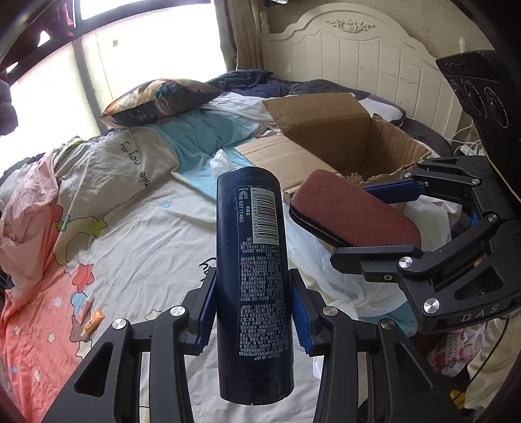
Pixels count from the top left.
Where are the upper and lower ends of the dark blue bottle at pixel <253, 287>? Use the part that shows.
<250, 166> and <255, 404>
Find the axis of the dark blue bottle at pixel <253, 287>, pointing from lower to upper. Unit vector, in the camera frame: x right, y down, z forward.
(-0.04, -0.92, 0.39)
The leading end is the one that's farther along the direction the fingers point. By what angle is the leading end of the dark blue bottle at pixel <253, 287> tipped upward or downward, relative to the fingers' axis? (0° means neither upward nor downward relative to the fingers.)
up by 55 degrees
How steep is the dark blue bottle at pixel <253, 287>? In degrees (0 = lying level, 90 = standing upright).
21 degrees
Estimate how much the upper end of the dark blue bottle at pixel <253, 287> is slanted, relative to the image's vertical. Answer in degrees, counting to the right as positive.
-1
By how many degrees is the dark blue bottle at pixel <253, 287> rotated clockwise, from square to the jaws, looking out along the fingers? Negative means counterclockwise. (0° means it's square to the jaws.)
-2
